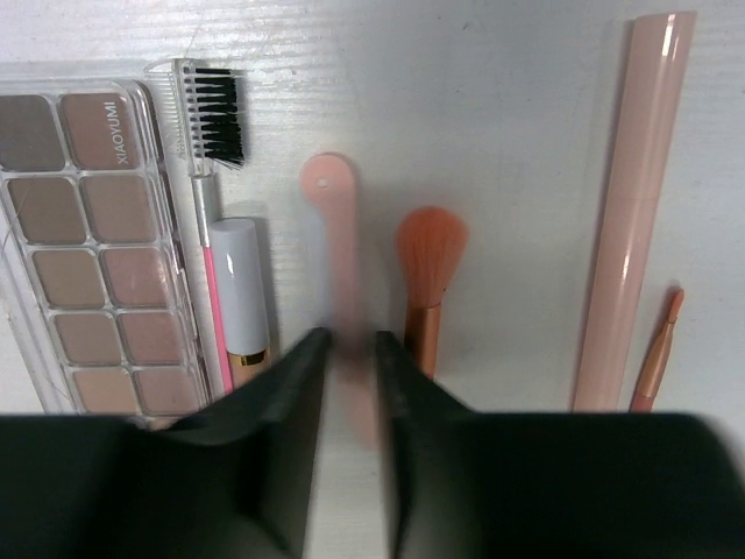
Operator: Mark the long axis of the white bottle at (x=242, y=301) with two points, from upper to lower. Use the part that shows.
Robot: (x=231, y=218) and (x=254, y=383)
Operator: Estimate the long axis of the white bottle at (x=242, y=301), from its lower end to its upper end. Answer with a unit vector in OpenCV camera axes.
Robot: (-0.04, -0.95, -0.30)
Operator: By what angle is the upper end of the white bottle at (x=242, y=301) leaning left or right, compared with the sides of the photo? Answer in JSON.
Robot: {"direction": "left", "degrees": 8}
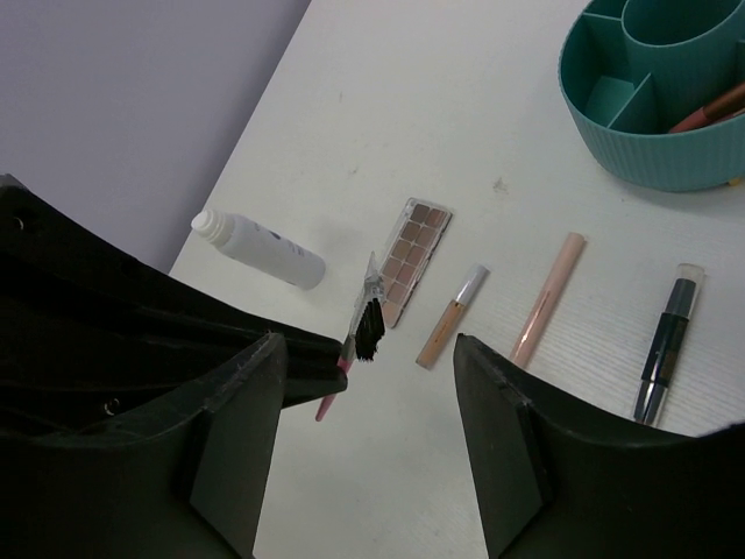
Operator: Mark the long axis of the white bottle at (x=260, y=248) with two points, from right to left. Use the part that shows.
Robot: (x=322, y=277) and (x=194, y=216)
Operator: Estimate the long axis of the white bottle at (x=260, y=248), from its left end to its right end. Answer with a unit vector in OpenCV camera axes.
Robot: (0.59, 0.32, 0.74)
